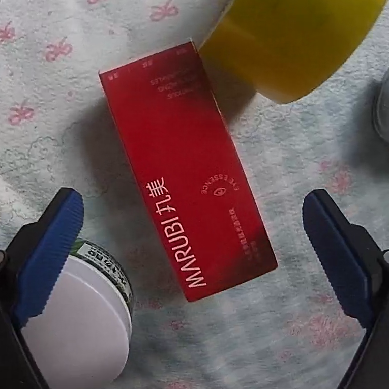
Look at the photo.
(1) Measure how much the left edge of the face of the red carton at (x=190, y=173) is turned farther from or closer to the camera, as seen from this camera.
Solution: 4 deg closer to the camera
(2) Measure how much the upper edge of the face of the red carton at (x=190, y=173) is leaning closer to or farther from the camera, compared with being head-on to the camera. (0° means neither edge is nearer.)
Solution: 5 deg closer to the camera
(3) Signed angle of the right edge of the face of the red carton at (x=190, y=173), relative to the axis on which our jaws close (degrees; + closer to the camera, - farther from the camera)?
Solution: -4
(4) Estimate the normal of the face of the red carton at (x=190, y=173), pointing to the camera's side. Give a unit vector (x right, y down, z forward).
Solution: (0.08, 0.15, -0.98)
